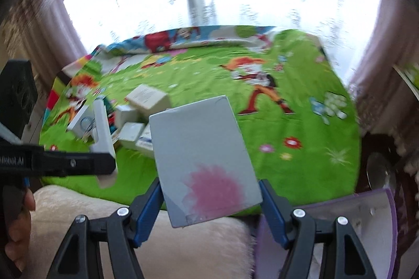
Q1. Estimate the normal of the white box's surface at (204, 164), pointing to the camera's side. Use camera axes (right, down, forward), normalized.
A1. (-0.02, -0.30, -0.95)

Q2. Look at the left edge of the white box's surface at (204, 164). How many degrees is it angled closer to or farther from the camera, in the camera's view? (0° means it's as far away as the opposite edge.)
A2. 3° farther from the camera

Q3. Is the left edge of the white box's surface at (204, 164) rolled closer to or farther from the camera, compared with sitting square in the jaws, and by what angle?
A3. 0°

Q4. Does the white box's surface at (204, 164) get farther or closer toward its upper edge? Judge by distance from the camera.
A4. farther

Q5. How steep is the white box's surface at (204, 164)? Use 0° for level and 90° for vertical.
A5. 18°

